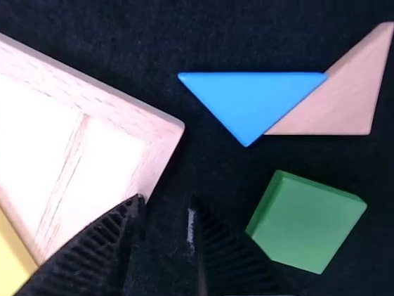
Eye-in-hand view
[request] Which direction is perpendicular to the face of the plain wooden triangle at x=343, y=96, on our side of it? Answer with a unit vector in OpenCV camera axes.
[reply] (0.05, 0.36, -0.93)
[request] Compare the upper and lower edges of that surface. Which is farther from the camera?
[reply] The lower edge
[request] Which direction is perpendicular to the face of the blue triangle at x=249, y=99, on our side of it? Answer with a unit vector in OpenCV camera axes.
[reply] (0.02, 0.35, -0.94)
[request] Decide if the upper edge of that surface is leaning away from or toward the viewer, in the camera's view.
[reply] Toward the viewer
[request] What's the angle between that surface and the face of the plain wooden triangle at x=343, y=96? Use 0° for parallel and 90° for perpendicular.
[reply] 2 degrees
